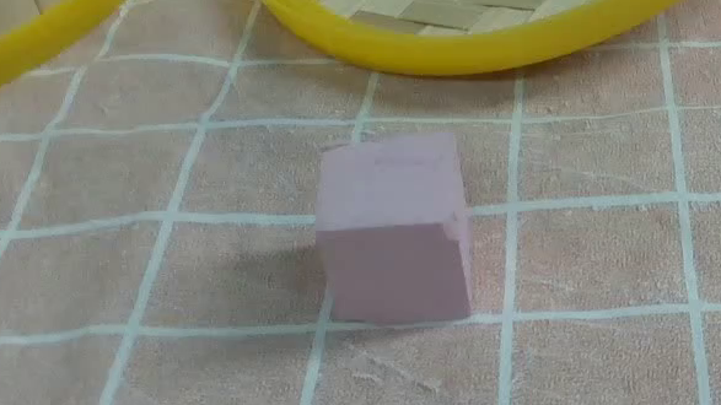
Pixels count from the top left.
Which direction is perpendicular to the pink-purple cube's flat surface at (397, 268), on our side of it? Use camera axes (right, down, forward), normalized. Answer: (-0.12, 0.66, -0.74)
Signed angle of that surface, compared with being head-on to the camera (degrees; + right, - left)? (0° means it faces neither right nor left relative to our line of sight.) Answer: -8
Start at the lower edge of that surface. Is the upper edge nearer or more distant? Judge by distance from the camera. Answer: Nearer.
